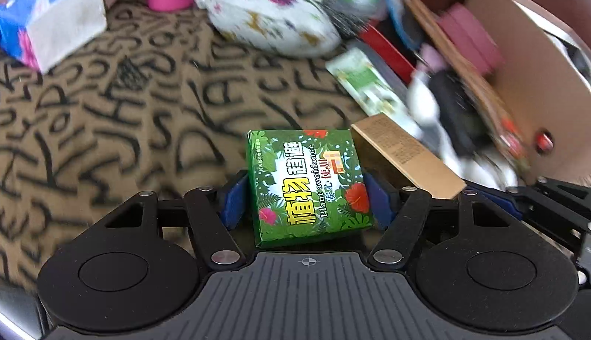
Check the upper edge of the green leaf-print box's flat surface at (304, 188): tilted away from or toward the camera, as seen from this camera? Away
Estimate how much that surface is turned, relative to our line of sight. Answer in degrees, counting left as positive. -13
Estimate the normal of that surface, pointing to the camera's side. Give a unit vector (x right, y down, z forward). [0.18, -0.30, -0.94]
